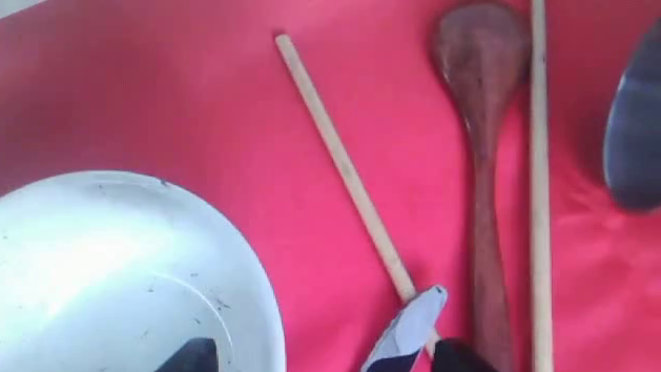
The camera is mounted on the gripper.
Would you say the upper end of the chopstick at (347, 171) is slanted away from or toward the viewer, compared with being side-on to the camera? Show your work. Ends: upper (280, 35); lower (411, 300)
Axis, lower to upper (right, down, forward): (-0.40, -0.83, 0.38)
Result: Away from the viewer
